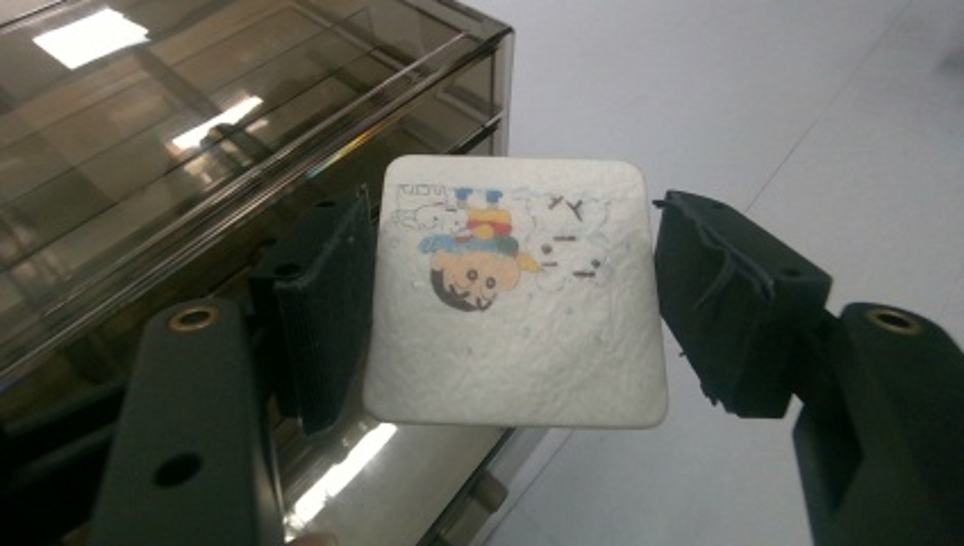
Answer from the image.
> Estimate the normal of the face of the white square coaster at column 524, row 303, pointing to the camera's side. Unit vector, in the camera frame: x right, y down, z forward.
[0.02, -0.29, -0.96]
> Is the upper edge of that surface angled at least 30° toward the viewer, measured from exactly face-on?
no
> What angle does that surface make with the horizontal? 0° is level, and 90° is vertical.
15°
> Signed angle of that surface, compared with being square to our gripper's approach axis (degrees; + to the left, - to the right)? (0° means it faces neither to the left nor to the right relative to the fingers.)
-2
